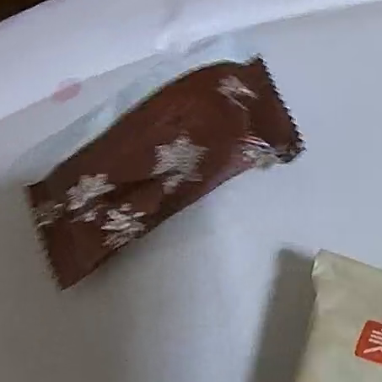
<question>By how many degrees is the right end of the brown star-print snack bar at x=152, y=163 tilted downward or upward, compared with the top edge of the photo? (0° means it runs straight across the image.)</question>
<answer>Upward by 34 deg</answer>
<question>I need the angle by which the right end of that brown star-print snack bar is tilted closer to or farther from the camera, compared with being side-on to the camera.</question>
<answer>Closer to the camera by 5 deg</answer>
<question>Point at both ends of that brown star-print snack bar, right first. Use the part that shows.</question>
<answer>x=278, y=85 and x=35, y=251</answer>
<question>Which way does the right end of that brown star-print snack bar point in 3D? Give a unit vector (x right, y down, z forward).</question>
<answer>x=0.84, y=-0.54, z=-0.04</answer>
